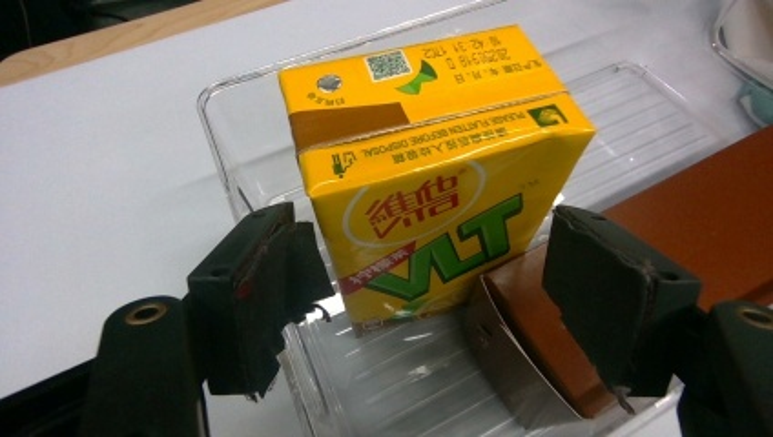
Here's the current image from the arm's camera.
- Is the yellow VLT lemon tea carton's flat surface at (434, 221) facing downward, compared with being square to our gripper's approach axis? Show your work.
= Normal (right, down, forward): x=0.28, y=0.80, z=-0.53
Fingers: x=0.00, y=-0.30, z=0.95
Result: Yes.
